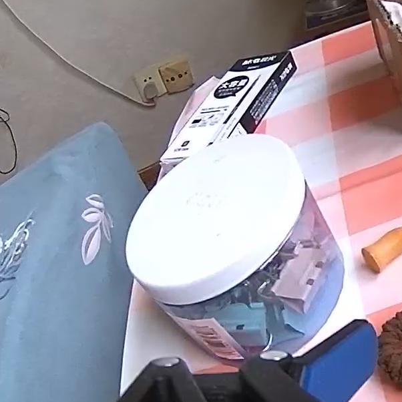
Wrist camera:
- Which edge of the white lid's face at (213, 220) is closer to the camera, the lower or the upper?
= The lower edge.
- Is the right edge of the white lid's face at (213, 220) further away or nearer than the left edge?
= Nearer.
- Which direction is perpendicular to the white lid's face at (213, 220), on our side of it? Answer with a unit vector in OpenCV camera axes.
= [-0.48, -0.70, -0.54]
